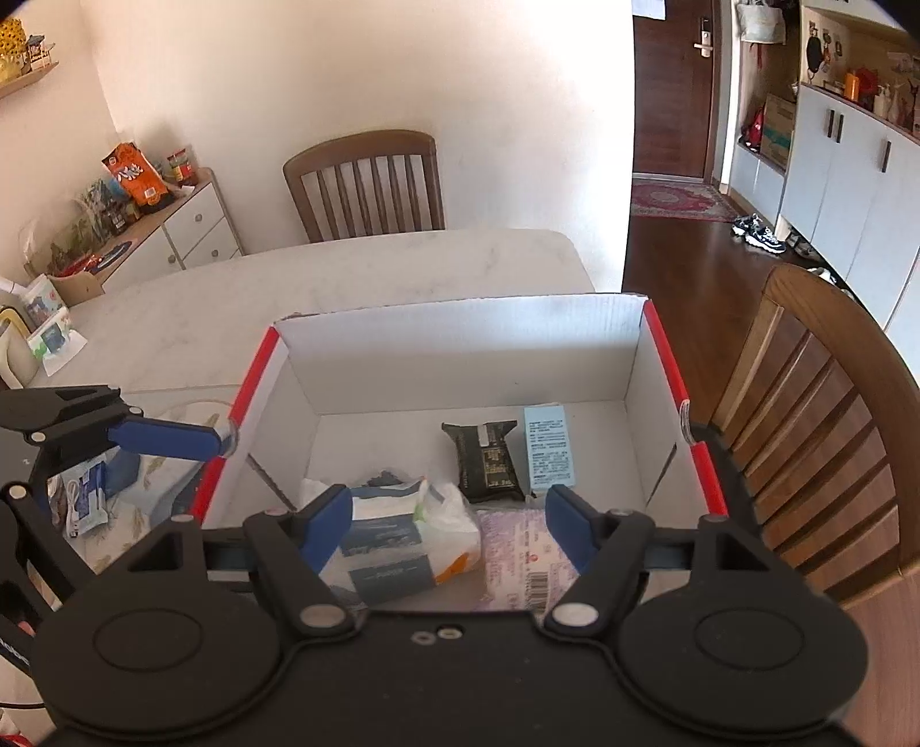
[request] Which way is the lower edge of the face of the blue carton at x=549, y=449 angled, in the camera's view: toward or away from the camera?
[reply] Toward.
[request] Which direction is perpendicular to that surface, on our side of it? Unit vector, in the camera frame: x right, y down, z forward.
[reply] [-0.12, -0.69, -0.71]
